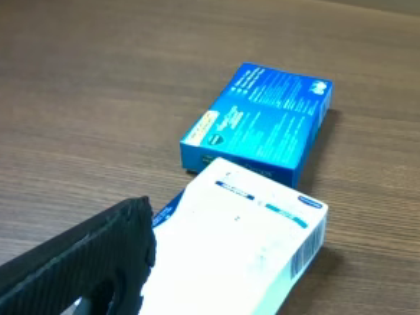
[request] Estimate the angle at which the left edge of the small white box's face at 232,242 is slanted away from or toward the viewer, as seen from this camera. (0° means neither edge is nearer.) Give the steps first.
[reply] Normal (right, down, forward): x=-0.03, y=-0.74, z=-0.67
Result: away from the viewer by 1°
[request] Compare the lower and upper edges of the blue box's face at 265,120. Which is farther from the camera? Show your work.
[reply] Normal (right, down, forward): x=-0.06, y=-0.72, z=-0.69
Result: the upper edge
